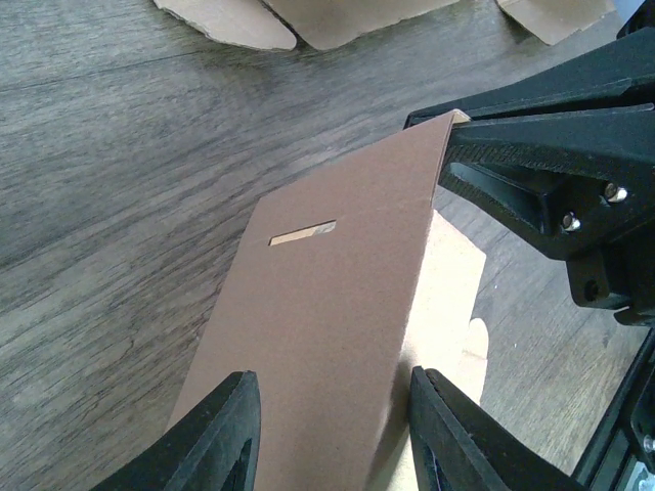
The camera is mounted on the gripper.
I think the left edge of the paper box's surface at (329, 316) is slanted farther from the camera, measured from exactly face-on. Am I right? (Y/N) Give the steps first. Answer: Normal (right, down, forward): x=-0.75, y=-0.43, z=-0.50
Result: Y
